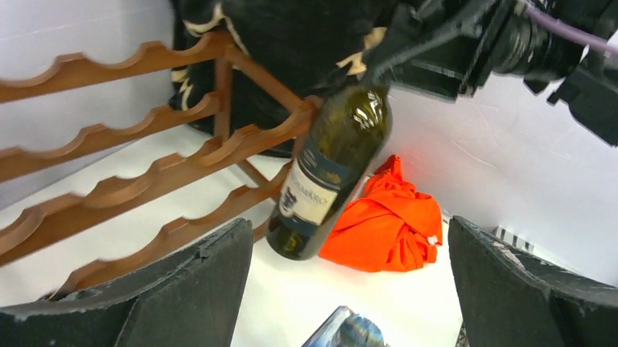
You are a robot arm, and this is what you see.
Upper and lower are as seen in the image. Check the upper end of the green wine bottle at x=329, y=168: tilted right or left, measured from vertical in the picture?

right

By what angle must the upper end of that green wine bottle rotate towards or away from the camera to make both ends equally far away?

turn it 31° away from the camera

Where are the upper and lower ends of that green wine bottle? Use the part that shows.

x=376, y=81 and x=282, y=255

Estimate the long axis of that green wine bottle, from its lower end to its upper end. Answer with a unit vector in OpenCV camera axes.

(0.39, -0.77, -0.51)

